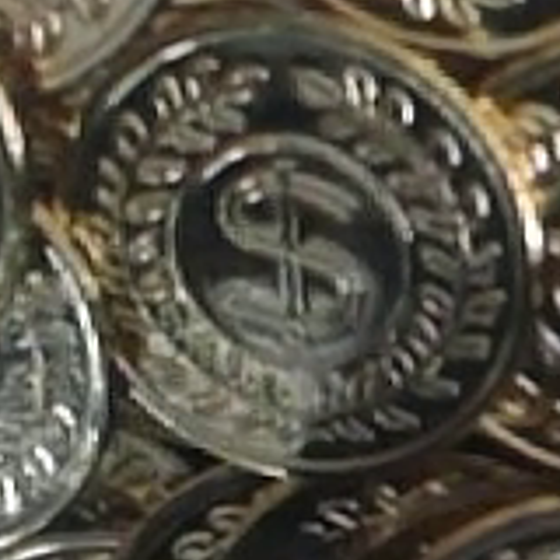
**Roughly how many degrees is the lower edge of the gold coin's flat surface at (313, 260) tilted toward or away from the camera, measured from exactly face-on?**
19 degrees away

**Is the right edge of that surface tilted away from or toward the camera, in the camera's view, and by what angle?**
15 degrees toward

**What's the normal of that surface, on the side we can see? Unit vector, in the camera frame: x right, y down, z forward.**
(-0.27, 0.33, -0.91)

